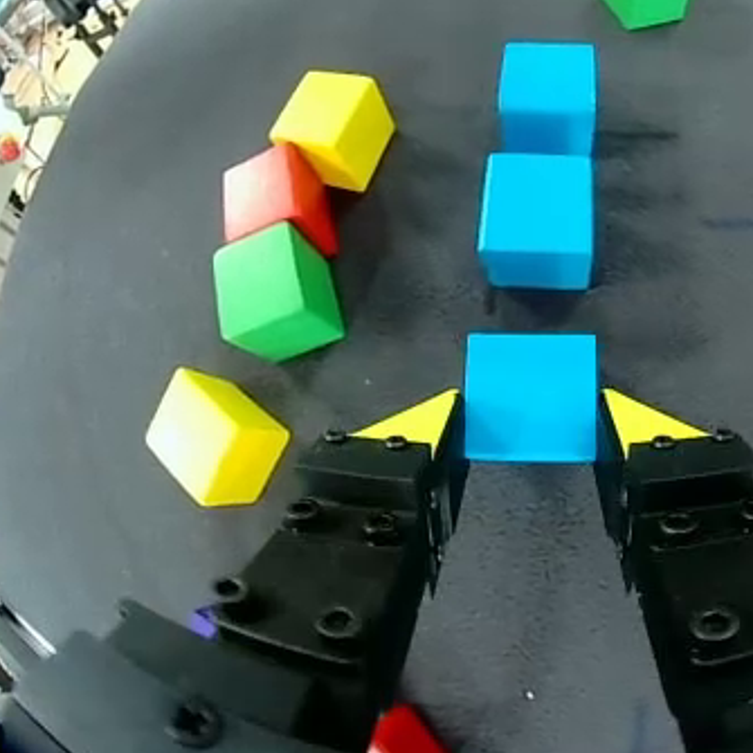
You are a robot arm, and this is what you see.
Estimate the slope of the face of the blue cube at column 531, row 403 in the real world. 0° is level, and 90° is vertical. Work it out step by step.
Normal (right, down, forward): [-0.30, -0.17, -0.94]
Up: [-0.35, -0.13, -0.93]
Result: 4°.
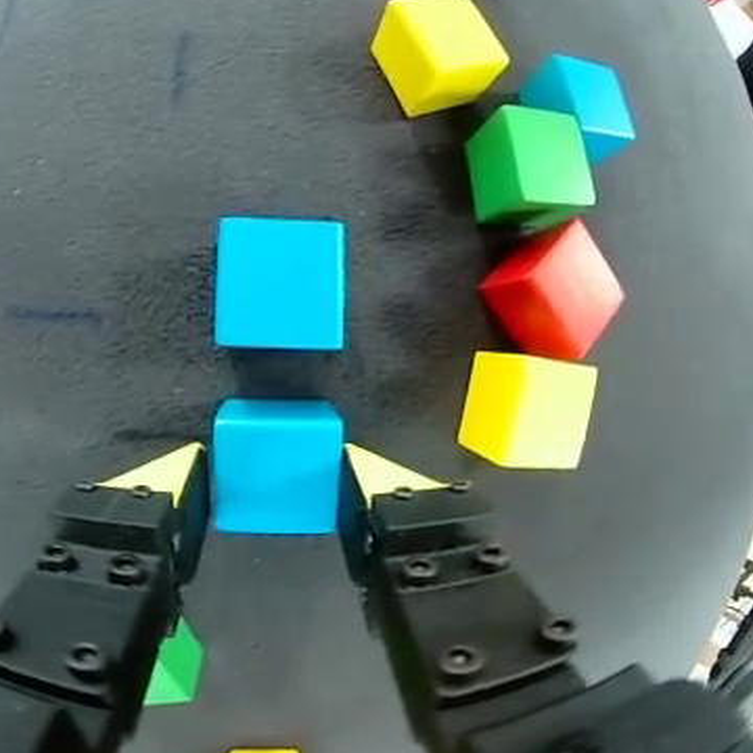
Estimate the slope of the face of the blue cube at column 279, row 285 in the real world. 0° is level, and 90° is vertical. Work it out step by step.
Normal (right, down, forward): [0.25, 0.10, -0.96]
Up: [0.25, 0.11, -0.96]
Result: 0°.
